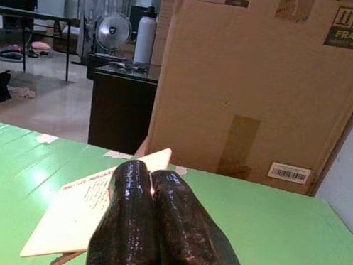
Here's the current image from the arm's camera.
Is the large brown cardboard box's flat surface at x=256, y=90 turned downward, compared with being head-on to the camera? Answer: yes
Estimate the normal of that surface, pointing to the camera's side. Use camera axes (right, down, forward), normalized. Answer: (-0.06, 0.30, -0.95)
